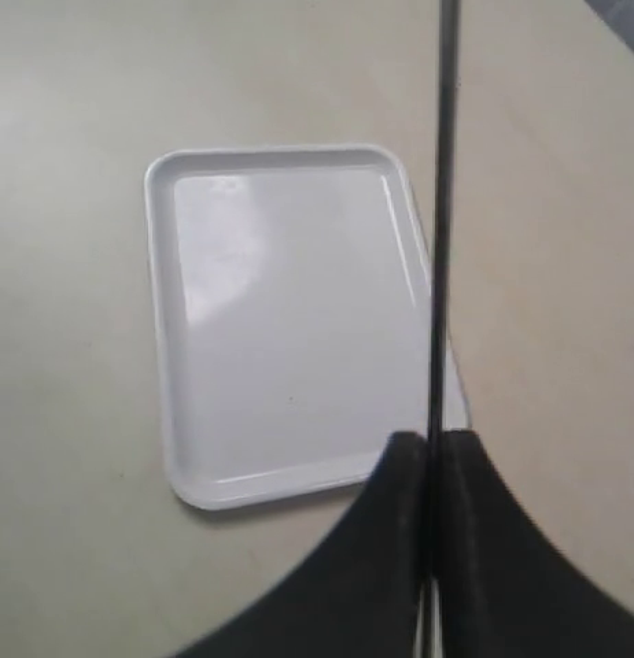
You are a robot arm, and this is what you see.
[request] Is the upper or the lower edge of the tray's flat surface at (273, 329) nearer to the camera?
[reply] lower
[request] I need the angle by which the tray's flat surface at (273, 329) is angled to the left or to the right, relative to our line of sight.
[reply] right by 1°
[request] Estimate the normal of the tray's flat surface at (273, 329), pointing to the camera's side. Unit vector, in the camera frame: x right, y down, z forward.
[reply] (0.07, -0.40, -0.91)
